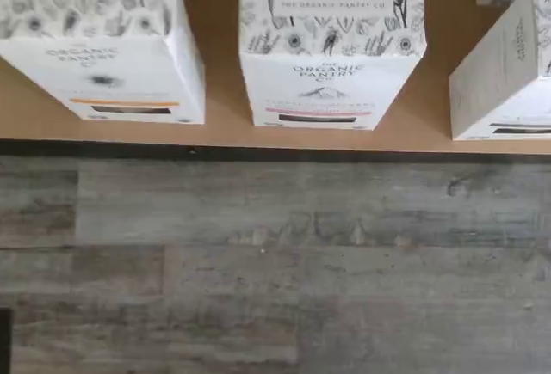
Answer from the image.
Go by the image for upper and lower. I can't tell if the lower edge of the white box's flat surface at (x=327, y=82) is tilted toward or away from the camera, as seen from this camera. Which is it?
away
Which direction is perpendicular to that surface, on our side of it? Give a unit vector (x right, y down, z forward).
x=-0.02, y=0.99, z=-0.16
